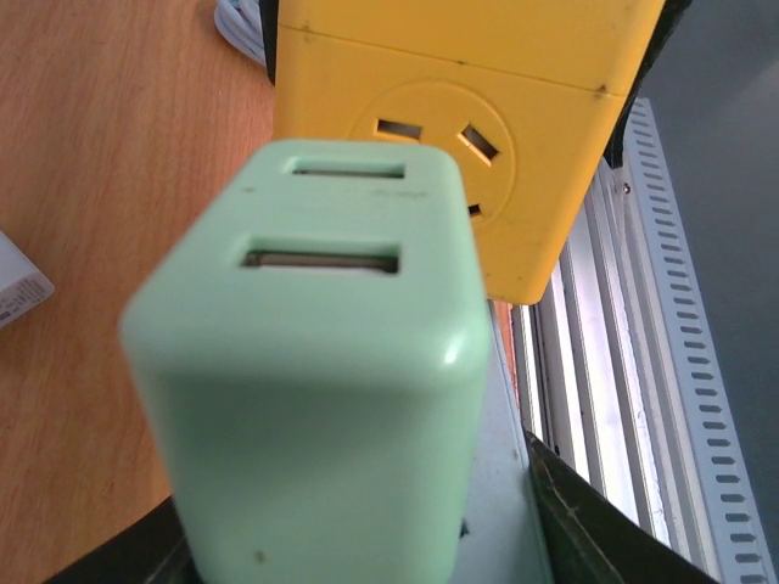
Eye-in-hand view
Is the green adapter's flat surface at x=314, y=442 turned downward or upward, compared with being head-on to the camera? Down.
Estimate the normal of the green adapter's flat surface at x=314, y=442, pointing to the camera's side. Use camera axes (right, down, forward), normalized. (-0.02, 0.60, -0.80)
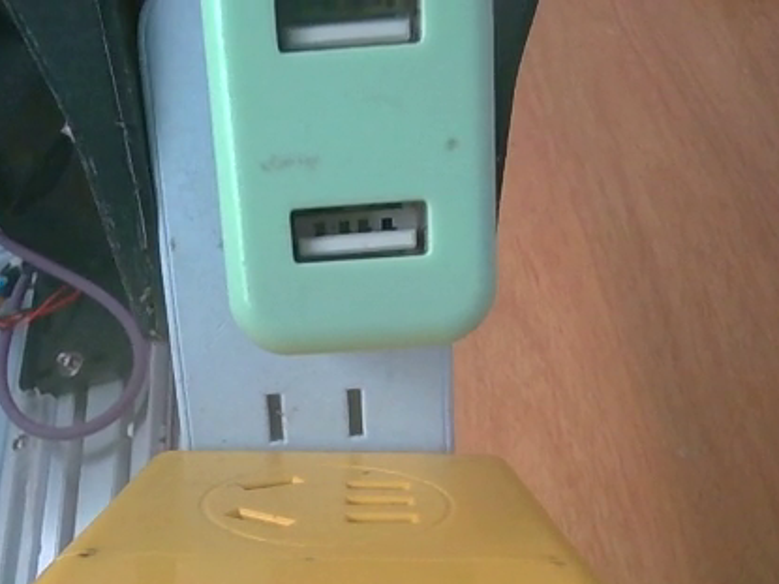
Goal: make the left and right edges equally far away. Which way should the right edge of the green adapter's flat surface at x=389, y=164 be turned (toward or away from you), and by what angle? Turn it 3 degrees toward me.
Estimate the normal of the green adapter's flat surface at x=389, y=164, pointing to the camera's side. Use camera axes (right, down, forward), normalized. (0.05, 0.06, -1.00)
